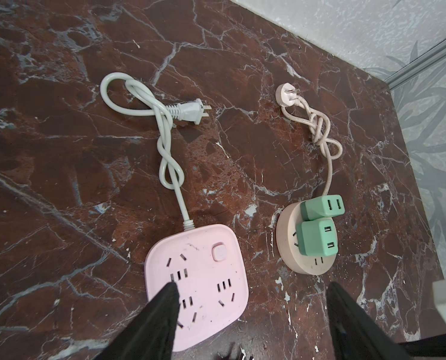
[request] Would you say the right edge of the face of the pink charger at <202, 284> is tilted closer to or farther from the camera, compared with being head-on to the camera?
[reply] Farther
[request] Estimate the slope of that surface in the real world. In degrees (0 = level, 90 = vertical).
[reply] 0 degrees
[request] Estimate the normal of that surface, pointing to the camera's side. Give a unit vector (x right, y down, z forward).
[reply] (0.36, -0.26, -0.90)
